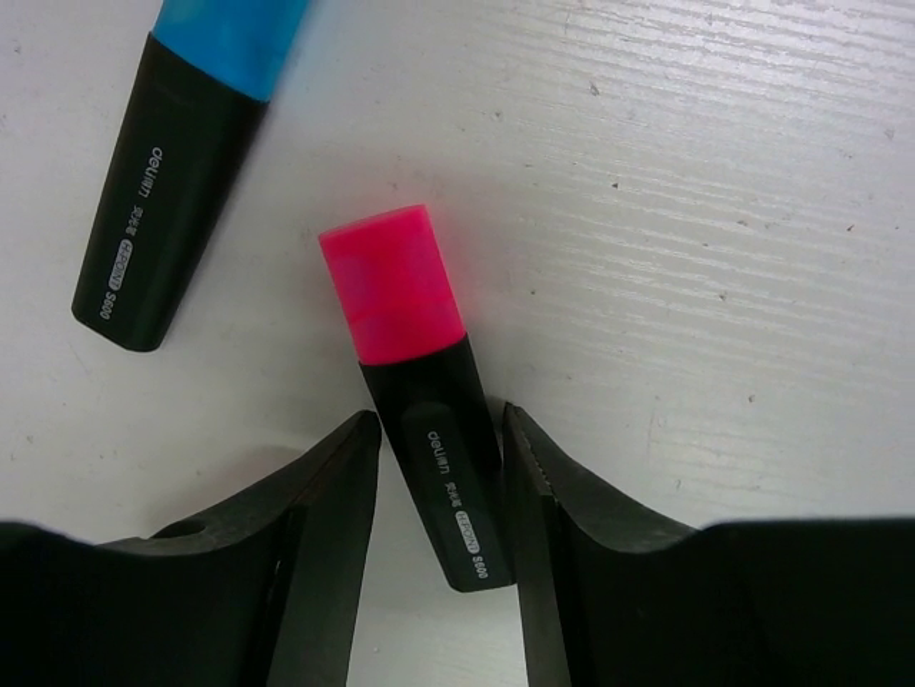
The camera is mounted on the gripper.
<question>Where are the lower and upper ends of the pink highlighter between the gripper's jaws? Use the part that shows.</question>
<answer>(486, 591) and (375, 216)</answer>
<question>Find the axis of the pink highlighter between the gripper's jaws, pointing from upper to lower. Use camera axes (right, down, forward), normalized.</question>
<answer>[0.25, 0.92, 0.31]</answer>
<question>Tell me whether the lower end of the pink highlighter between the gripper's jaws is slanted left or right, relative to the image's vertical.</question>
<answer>Right.</answer>
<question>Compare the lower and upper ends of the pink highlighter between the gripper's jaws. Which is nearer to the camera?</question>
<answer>The upper end.</answer>
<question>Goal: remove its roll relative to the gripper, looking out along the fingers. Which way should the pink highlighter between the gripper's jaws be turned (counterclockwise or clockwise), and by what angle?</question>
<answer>Turn it 15° clockwise.</answer>
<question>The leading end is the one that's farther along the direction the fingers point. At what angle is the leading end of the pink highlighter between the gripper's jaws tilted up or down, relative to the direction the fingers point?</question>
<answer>59° up.</answer>
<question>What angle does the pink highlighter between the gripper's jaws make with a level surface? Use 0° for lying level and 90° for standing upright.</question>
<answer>1°.</answer>
